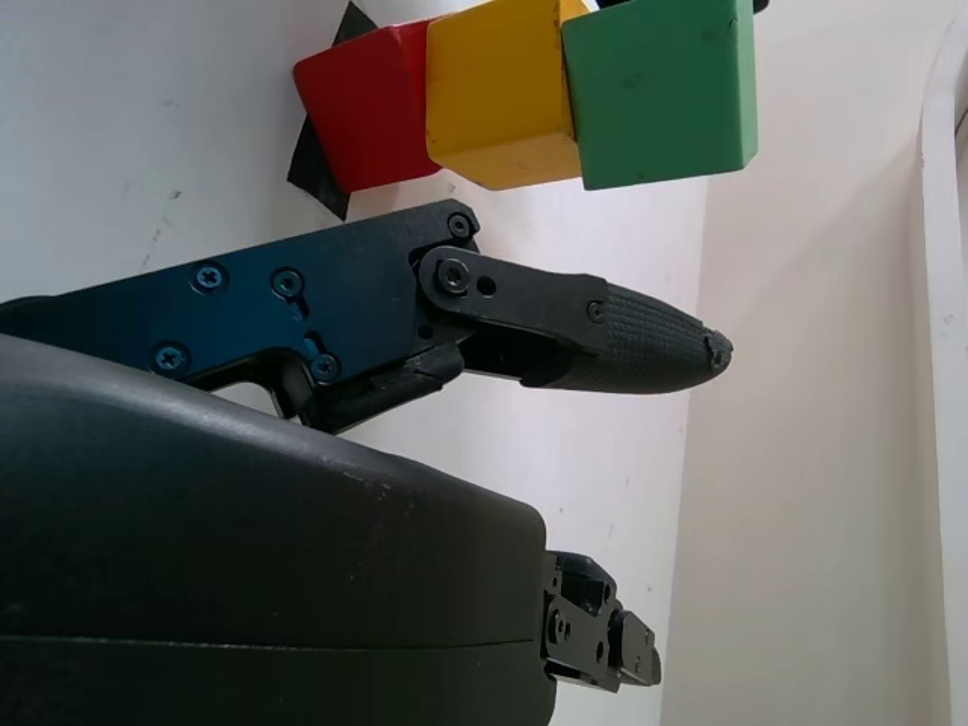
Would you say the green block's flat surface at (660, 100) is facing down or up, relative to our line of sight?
Down.

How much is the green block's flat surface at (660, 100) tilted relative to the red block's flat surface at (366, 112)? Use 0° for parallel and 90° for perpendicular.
4°.

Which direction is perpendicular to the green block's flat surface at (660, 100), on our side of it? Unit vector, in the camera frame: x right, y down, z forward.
[-0.38, 0.54, -0.75]

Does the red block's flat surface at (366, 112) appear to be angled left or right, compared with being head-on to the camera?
Left.

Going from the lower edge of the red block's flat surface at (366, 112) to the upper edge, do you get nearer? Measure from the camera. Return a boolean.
True

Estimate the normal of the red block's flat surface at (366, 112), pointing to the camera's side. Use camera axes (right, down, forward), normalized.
[-0.45, 0.53, -0.72]

